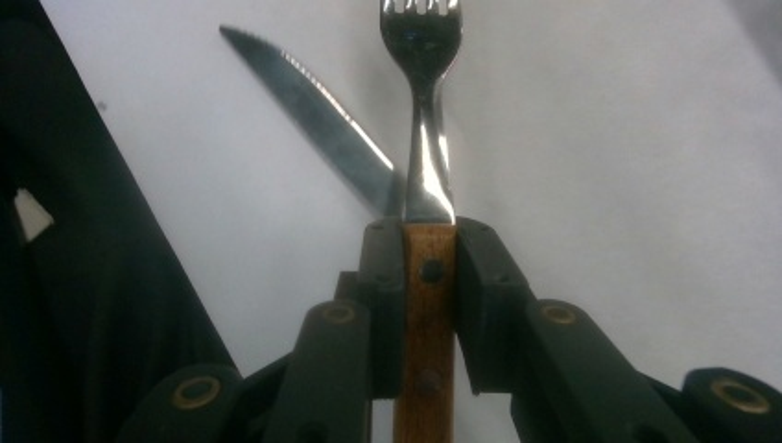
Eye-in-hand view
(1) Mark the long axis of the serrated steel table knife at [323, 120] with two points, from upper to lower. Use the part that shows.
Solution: [229, 17] and [403, 207]
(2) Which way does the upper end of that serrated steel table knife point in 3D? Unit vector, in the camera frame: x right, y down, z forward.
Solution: (-0.67, -0.74, 0.04)
